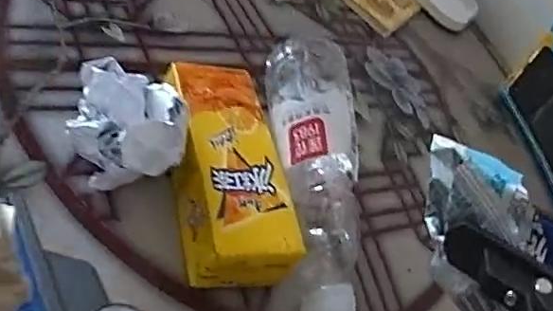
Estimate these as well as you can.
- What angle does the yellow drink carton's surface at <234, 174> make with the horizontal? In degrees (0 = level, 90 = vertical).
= 1 degree
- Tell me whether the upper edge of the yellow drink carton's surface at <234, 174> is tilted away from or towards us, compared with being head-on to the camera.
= Away from us
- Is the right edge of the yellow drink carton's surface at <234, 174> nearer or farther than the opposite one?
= Farther
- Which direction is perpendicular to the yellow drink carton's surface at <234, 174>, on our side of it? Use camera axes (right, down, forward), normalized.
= x=0.48, y=-0.61, z=-0.63
